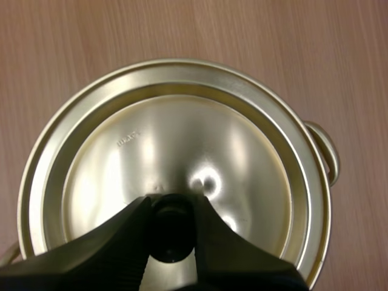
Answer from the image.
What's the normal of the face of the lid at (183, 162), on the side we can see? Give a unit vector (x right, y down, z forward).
(0.02, -0.05, -1.00)

